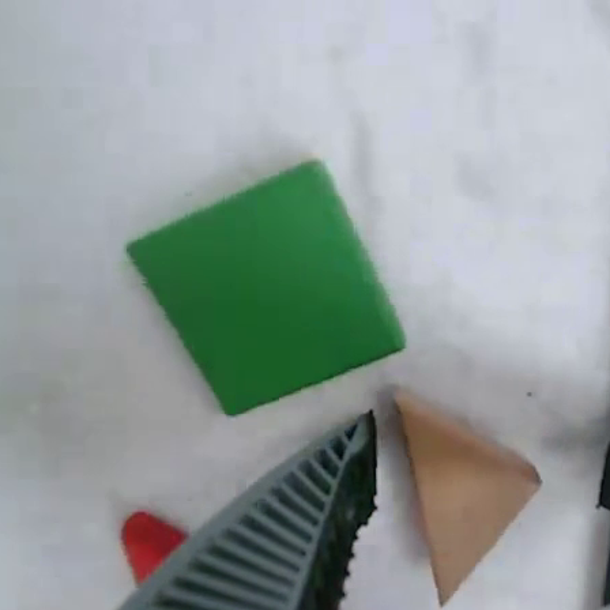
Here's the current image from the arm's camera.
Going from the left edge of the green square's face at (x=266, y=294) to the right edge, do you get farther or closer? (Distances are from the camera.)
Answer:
closer
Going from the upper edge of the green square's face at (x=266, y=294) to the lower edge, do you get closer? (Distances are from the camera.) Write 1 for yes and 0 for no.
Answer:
0
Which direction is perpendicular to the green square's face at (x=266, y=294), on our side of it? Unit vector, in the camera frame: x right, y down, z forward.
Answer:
x=-0.16, y=0.27, z=-0.95
